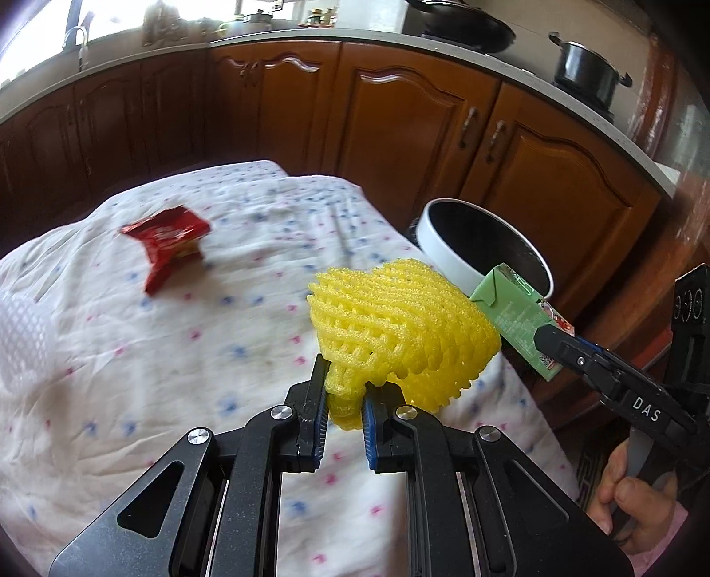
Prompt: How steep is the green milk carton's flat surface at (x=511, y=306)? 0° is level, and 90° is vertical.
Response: 66°

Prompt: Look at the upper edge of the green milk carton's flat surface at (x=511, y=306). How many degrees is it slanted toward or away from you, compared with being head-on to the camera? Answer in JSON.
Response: {"direction": "toward", "degrees": 11}

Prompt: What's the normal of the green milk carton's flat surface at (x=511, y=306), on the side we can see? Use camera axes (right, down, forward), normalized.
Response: (-0.56, 0.12, -0.82)

